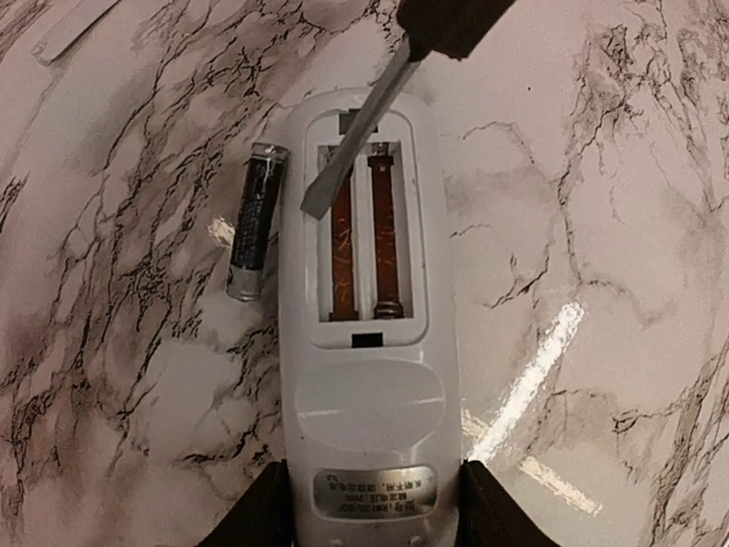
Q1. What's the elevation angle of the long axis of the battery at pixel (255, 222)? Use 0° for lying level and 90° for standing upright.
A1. 22°

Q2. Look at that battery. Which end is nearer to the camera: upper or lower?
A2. upper

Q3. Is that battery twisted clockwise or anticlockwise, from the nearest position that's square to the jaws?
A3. clockwise

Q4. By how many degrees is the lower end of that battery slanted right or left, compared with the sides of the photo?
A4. 12° left

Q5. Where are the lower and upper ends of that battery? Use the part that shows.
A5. (240, 300) and (274, 145)

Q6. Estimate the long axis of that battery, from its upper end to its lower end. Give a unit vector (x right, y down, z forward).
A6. (-0.26, 0.94, 0.22)

